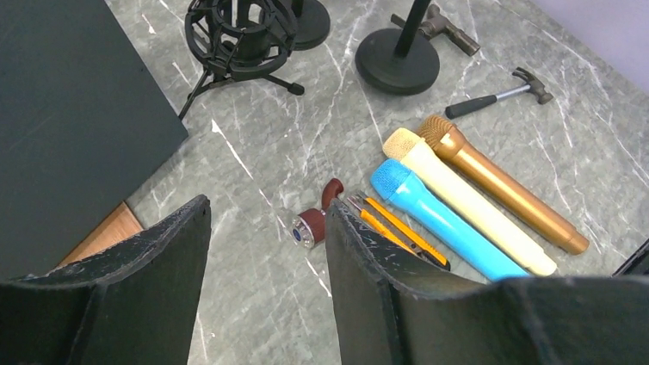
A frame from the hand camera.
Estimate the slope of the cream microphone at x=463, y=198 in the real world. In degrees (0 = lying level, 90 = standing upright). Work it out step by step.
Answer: Ends: left x=392, y=134; right x=549, y=275
Axis, right to left (right, down, forward): x=-0.72, y=-0.69, z=0.03
Up: x=0.18, y=-0.39, z=-0.90
Result: 6°
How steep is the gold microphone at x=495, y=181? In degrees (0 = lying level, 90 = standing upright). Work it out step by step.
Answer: Ends: right x=583, y=251; left x=422, y=123
Axis, left to right (right, down, forward): x=0.76, y=0.65, z=-0.01
Up: x=0.18, y=-0.39, z=-0.90
Result: 6°
